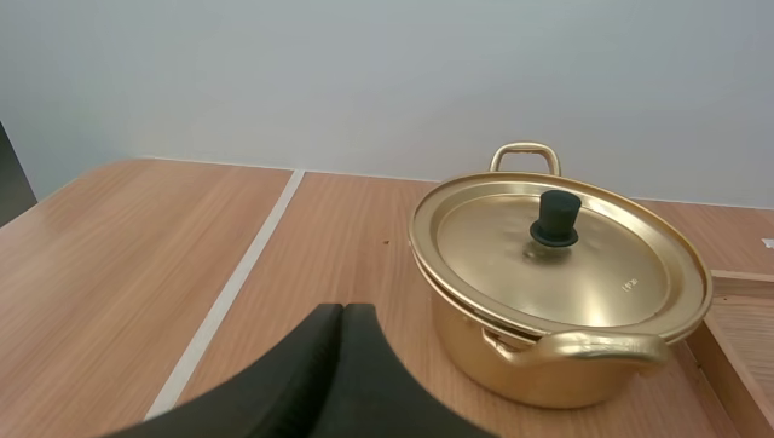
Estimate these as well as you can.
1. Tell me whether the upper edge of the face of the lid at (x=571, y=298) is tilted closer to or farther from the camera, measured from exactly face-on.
farther
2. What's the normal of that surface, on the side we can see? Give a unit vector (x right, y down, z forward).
[0.04, -0.85, -0.53]
